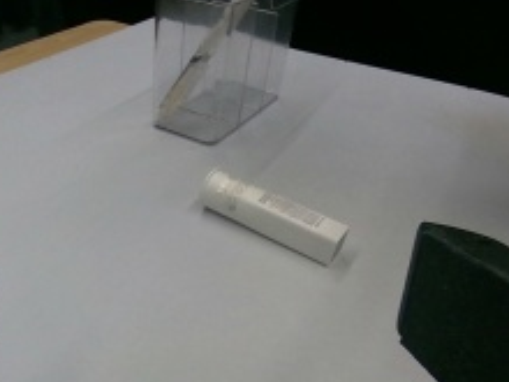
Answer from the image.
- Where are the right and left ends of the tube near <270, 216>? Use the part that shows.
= <341, 248> and <202, 185>
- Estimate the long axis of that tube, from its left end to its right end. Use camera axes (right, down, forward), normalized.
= [0.86, 0.39, -0.33]
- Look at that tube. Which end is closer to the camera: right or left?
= right
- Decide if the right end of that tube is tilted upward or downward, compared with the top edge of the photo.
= down
